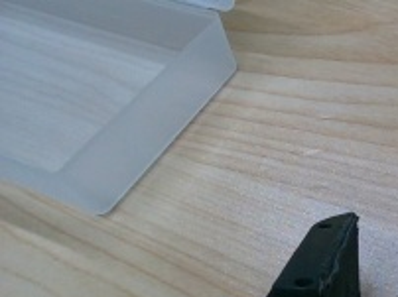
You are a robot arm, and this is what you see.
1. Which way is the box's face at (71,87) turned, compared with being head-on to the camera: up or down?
Up.
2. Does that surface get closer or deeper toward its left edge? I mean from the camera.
Deeper.
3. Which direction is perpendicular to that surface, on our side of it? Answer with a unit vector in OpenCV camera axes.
(-0.36, -0.64, -0.68)
